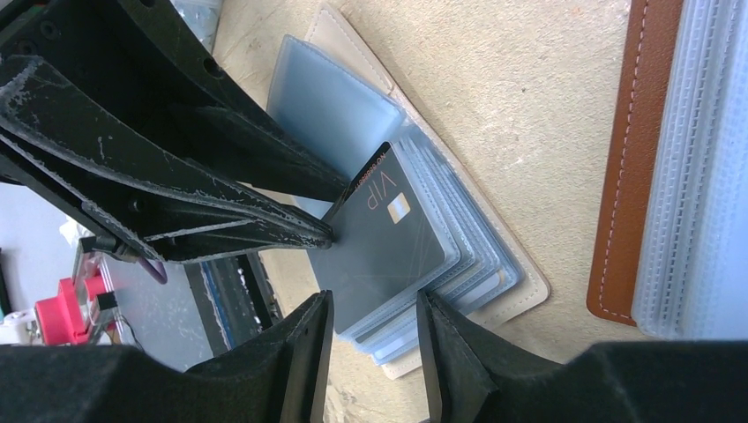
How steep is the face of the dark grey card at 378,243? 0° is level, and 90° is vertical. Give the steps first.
Normal (right, down, forward): [-0.75, 0.05, -0.66]
Up: [-0.70, 0.15, -0.70]
Result: 6 degrees.
